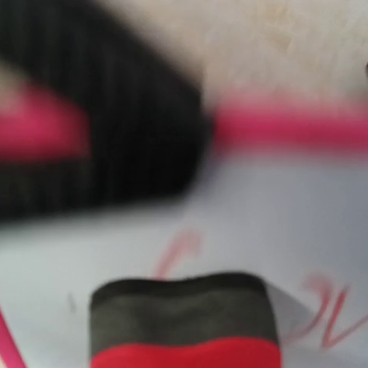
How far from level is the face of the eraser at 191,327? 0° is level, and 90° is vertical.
17 degrees
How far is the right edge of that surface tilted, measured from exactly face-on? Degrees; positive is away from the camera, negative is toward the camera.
2
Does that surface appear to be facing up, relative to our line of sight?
yes
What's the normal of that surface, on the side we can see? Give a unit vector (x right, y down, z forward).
[0.01, -0.63, -0.77]
